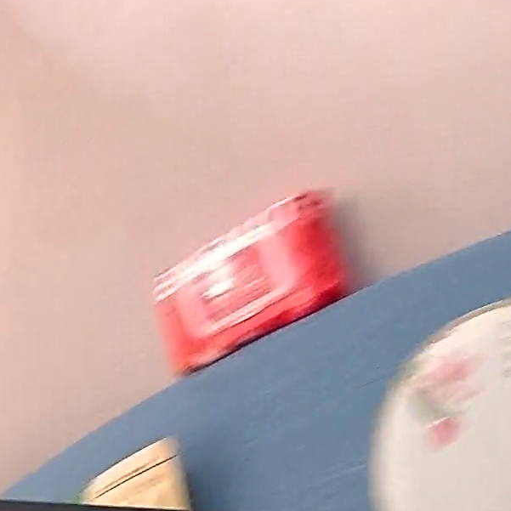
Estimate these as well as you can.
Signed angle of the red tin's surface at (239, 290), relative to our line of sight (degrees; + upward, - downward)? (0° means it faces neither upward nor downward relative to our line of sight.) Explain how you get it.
Normal (right, down, forward): x=-0.51, y=-0.16, z=-0.85
Result: 7
